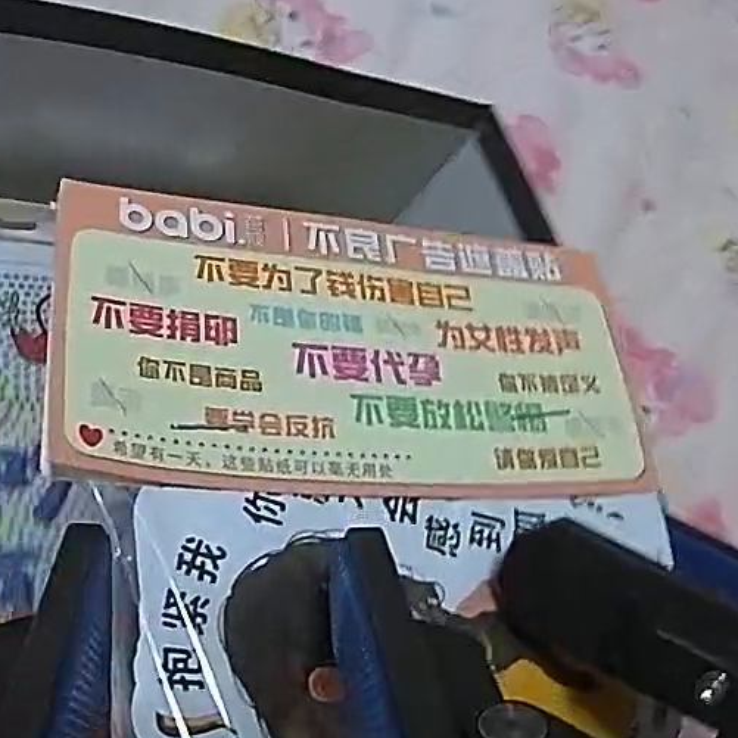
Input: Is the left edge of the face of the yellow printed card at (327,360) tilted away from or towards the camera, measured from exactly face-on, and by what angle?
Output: Towards the camera by 22°.
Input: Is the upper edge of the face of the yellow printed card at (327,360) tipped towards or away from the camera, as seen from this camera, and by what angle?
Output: Away from the camera by 28°.
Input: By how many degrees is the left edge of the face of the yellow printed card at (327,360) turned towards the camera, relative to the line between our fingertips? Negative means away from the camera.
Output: 12
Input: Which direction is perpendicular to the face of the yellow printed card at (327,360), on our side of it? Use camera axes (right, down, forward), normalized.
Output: (0.37, -0.43, -0.82)
